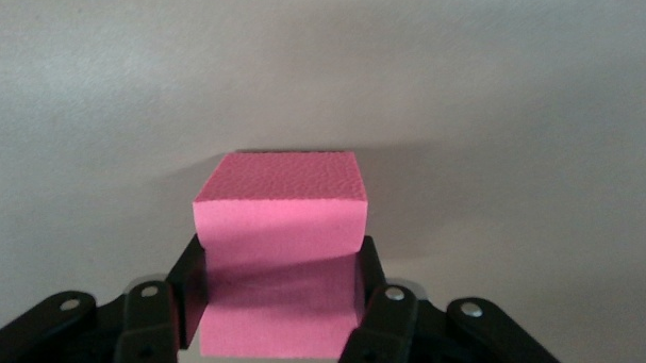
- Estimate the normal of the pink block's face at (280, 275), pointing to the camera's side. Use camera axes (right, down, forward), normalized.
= (0.01, 0.39, -0.92)
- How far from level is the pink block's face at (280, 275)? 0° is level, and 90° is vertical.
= 5 deg.
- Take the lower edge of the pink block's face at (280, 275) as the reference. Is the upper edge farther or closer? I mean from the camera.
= Closer.
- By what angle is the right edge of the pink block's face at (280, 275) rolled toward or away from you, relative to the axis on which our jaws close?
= Toward by 1 deg.
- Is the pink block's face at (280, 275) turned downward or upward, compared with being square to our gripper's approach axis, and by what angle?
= Down by 8 deg.
